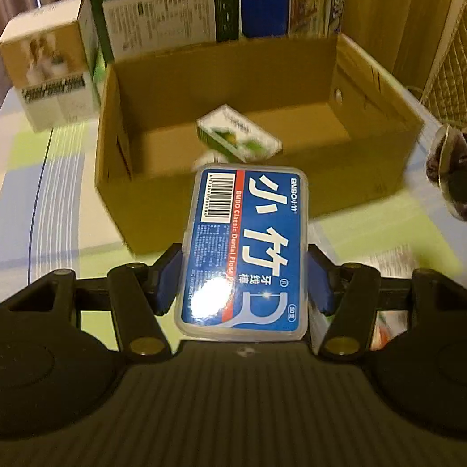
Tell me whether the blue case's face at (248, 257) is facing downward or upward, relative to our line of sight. Up.
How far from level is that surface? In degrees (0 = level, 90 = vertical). 9 deg.
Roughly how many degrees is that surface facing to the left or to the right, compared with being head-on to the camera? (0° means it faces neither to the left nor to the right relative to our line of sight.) 0 deg.
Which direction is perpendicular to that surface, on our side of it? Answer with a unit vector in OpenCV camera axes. x=-0.04, y=-0.38, z=-0.92
